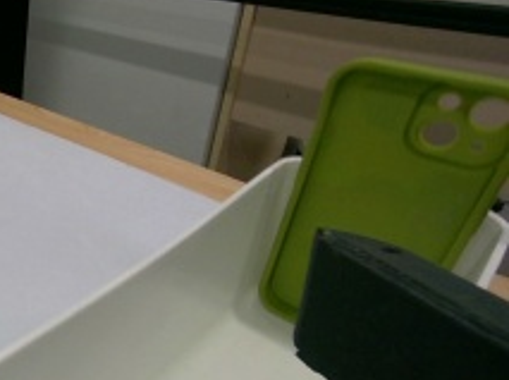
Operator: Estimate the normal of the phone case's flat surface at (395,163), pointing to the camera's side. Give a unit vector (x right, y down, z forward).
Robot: x=-0.37, y=0.27, z=-0.89
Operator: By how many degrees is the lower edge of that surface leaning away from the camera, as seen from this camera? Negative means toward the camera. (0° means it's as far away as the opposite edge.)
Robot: 14
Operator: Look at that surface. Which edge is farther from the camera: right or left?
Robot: the left edge
